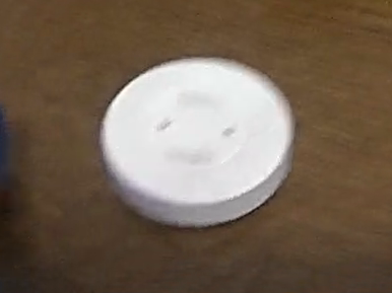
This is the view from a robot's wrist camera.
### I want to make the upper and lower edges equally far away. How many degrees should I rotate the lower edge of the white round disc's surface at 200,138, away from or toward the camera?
turn it away from the camera by 34°

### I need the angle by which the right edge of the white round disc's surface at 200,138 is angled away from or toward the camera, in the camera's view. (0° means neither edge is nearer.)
toward by 1°

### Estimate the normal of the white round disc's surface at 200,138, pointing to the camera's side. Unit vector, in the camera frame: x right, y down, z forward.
[-0.02, -0.55, -0.83]

